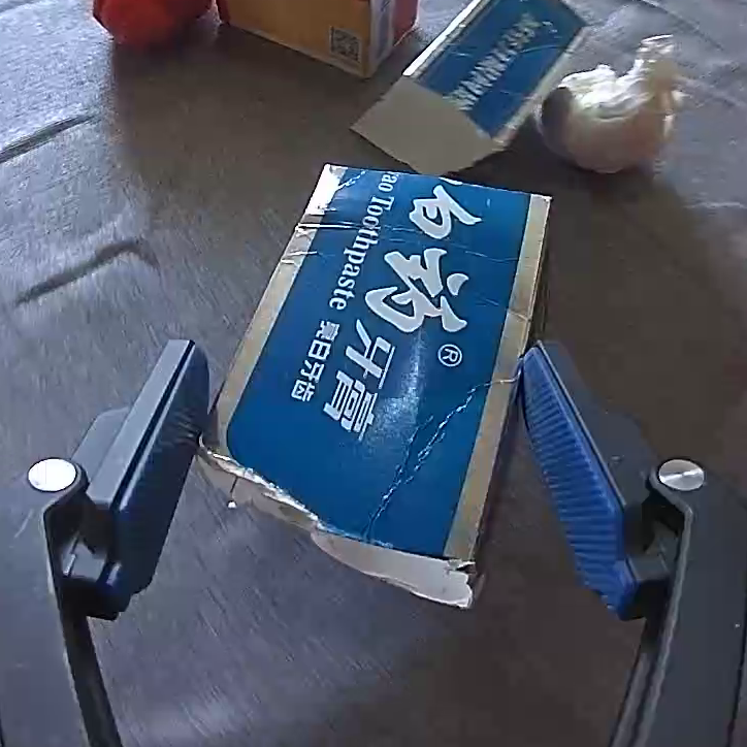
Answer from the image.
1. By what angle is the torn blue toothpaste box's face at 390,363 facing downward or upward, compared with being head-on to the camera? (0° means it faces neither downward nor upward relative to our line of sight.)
24 deg up
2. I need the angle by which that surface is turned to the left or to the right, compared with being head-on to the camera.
1 deg right
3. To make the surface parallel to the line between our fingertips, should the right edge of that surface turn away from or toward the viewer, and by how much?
turn it 2 deg away from the viewer
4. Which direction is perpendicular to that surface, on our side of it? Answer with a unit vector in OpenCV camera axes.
x=0.00, y=-0.39, z=-0.92
